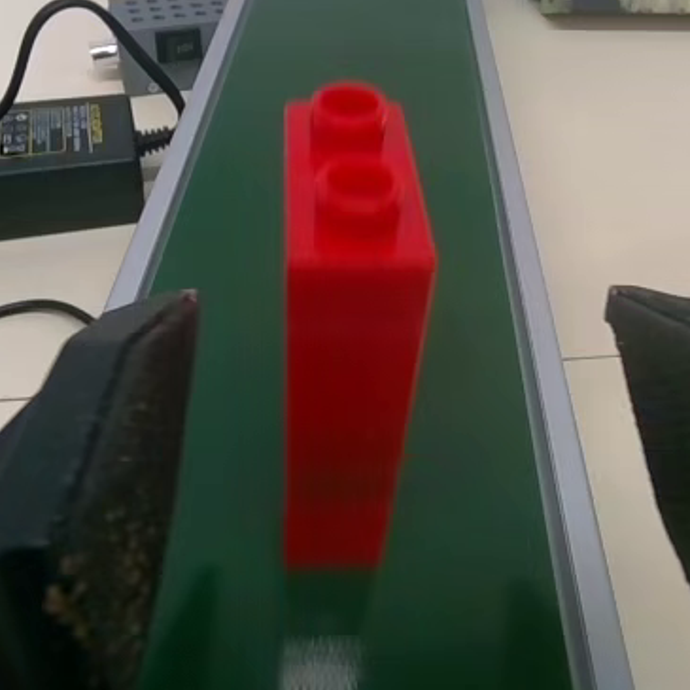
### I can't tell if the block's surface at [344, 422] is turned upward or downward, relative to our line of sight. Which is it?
Down

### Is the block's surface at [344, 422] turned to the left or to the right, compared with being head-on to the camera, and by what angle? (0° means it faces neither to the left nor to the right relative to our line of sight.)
Right by 5°

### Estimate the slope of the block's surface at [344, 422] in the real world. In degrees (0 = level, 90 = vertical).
87°

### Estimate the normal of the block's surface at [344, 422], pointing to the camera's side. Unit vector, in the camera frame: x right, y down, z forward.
[0.05, 0.72, -0.69]

